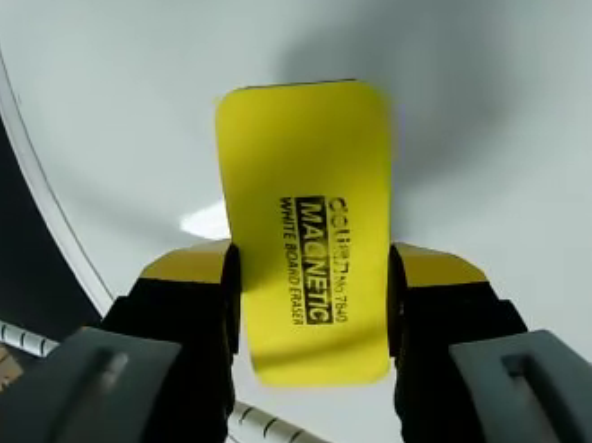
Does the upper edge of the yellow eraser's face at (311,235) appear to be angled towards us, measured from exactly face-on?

Yes.

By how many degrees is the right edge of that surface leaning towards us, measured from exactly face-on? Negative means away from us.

2

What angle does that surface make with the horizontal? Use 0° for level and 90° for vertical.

2 degrees.

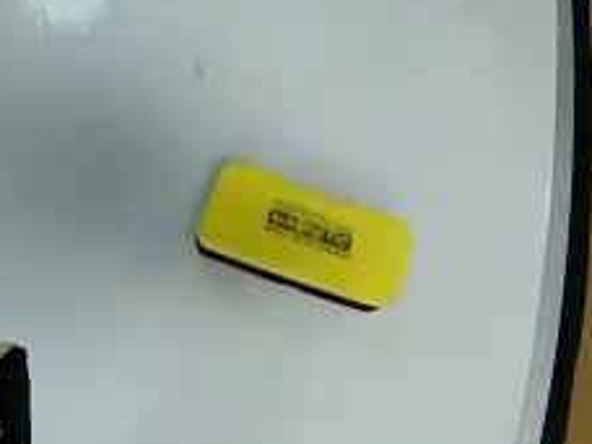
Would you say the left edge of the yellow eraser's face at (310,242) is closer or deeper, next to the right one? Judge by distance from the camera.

Closer.

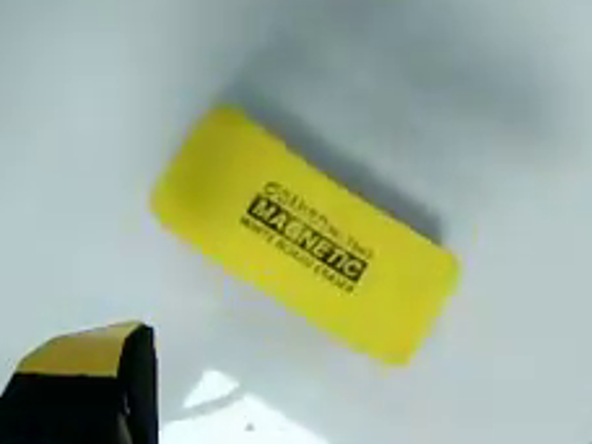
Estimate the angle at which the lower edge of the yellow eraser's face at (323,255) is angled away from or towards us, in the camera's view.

Away by 4 degrees.

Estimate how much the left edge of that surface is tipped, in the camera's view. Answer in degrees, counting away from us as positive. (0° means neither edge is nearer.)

-5

